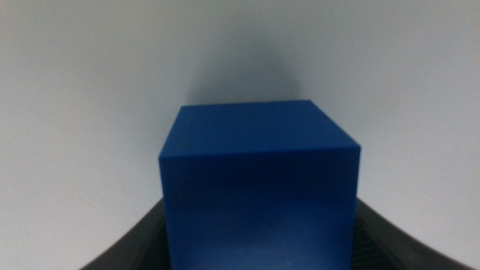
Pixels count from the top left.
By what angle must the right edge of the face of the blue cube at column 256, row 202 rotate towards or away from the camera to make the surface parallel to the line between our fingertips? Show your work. Normal (right, down, forward): x=0.04, y=0.23, z=-0.97
Line between the fingertips: x=1.00, y=-0.04, z=-0.01
Result: turn it towards the camera by 2 degrees
